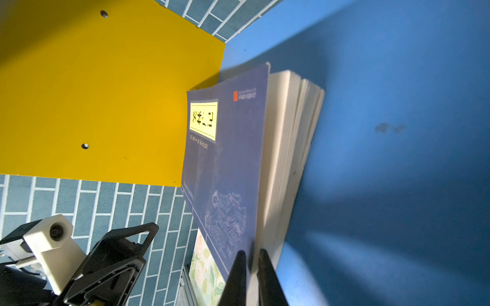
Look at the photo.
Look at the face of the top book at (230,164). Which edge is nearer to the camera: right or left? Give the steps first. Normal (right, down, forward): (-0.87, -0.04, -0.49)
Result: Right
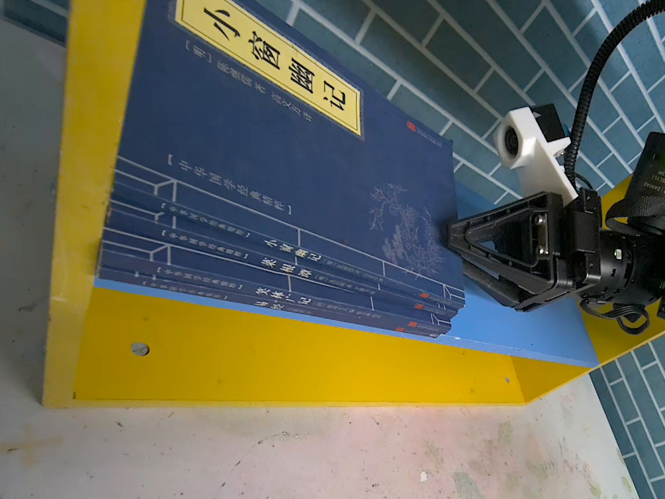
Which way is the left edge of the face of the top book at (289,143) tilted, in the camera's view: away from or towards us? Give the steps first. Normal (right, down, forward): (0.49, -0.44, -0.76)
Result: Towards
